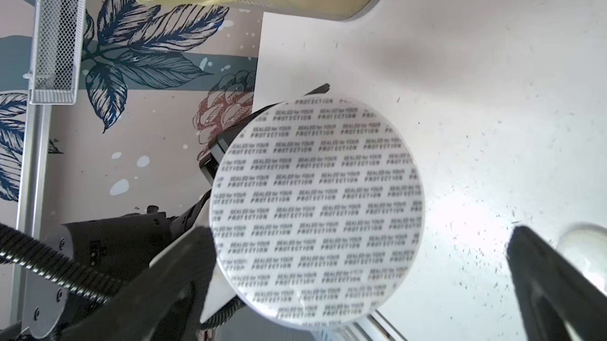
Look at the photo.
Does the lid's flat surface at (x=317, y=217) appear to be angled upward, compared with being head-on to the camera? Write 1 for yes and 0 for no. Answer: 0
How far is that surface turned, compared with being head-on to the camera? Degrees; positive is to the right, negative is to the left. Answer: -7
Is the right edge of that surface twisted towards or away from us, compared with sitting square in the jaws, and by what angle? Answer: 1 degree away
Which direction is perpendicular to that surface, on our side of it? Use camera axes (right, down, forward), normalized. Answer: [-0.17, 0.22, -0.96]
